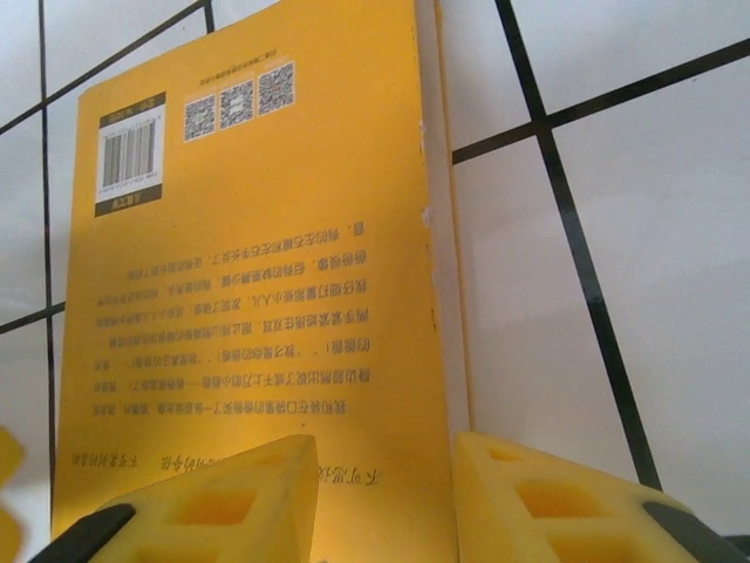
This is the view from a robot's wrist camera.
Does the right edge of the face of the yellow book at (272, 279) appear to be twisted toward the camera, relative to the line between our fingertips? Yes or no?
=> yes
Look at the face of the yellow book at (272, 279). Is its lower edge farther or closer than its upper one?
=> closer
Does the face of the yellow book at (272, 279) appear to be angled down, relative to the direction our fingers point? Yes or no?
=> no
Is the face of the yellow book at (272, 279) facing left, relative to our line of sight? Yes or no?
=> yes
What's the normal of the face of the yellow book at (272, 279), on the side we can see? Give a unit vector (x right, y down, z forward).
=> [-0.43, -0.15, -0.89]
